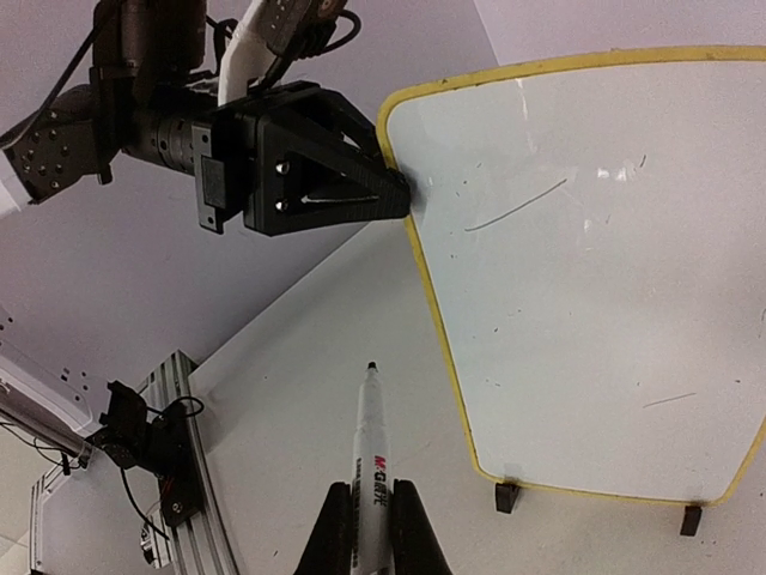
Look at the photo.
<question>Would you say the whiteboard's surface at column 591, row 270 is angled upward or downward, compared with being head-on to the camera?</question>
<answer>Down</answer>
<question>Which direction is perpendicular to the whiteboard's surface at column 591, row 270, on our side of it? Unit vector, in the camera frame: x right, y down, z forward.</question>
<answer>[-0.42, 0.55, -0.73]</answer>
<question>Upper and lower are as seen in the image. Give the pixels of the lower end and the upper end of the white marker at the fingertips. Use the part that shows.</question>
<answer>column 371, row 574 and column 372, row 363</answer>
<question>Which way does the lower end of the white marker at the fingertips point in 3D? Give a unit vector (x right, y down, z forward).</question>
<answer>[0.02, 0.40, -0.92]</answer>
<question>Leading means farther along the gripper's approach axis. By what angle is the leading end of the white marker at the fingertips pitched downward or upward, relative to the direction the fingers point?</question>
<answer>Down by 3 degrees</answer>
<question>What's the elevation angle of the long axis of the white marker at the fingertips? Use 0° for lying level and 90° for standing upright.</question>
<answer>20 degrees</answer>
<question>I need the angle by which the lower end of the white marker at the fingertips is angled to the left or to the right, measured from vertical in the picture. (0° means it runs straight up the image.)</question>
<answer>0 degrees</answer>
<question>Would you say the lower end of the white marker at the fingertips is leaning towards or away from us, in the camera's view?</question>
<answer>Towards</answer>
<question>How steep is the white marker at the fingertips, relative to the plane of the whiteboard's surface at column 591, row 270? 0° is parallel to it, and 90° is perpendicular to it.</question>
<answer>61 degrees</answer>
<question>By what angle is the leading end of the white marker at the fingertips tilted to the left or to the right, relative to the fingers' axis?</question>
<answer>0 degrees</answer>
